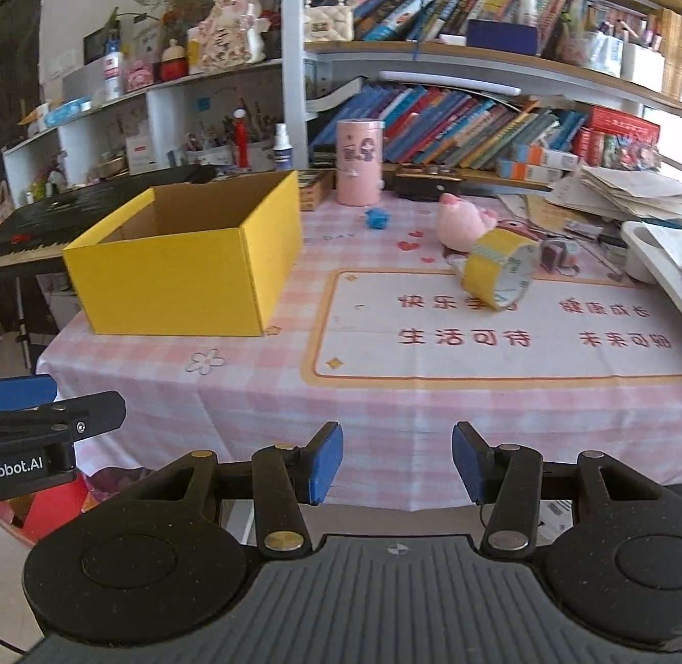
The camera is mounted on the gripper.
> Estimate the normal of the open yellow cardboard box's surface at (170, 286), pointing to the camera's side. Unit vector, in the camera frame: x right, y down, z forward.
(-0.10, 0.61, -0.78)
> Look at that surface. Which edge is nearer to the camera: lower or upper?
the upper edge
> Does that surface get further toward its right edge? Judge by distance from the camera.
nope
